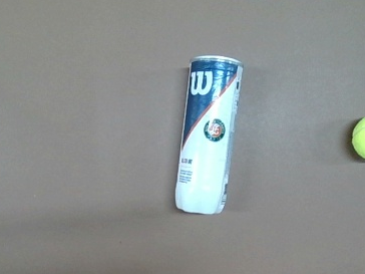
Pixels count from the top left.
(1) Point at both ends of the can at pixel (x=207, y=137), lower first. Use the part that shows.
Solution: (x=202, y=213) and (x=213, y=55)
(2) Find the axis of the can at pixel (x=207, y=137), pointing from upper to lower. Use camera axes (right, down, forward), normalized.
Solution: x=-0.06, y=1.00, z=0.00
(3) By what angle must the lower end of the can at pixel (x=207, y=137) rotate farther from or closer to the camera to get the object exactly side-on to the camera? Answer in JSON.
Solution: {"turn": "none", "degrees": 0}
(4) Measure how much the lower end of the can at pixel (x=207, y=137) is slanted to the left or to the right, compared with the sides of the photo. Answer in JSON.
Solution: {"direction": "left", "degrees": 4}
